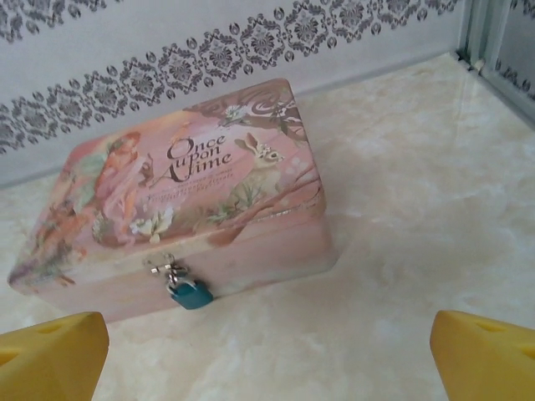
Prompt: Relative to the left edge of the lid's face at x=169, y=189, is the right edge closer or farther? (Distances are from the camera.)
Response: closer

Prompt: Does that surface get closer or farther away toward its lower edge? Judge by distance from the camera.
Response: closer

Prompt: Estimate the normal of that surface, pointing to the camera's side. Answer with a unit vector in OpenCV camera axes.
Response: x=-0.28, y=-0.65, z=-0.71

